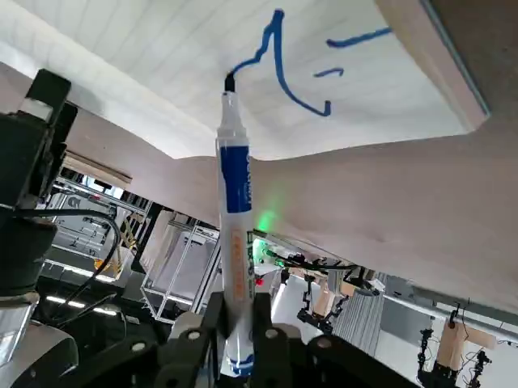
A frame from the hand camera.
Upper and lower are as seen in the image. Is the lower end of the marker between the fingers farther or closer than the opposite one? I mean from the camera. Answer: Farther.
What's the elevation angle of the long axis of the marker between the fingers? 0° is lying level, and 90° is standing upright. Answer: 60 deg.
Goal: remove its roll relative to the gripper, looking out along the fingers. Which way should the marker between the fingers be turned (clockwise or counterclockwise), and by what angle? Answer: Turn it 1 deg clockwise.
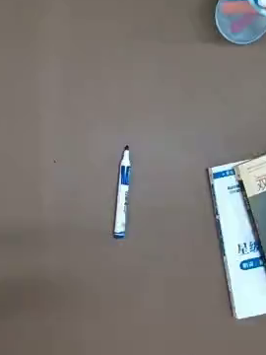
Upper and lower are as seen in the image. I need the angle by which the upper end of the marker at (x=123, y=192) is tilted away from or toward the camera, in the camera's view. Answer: 2 deg away from the camera.
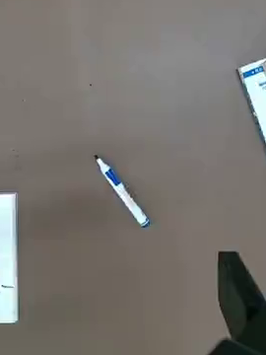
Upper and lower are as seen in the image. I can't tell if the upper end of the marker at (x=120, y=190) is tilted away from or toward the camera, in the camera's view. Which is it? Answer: Toward the camera.
